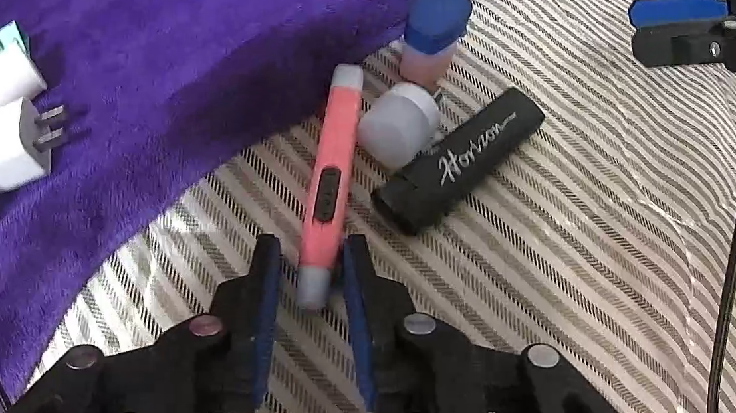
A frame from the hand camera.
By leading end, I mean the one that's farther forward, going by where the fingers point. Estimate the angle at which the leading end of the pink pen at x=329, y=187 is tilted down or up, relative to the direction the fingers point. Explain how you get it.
Ends: upper x=348, y=64; lower x=308, y=309
Axis, lower to upper (right, down, forward): [0.11, -0.94, 0.34]
Fingers: [-0.14, -0.41, 0.90]
Result: 47 degrees up
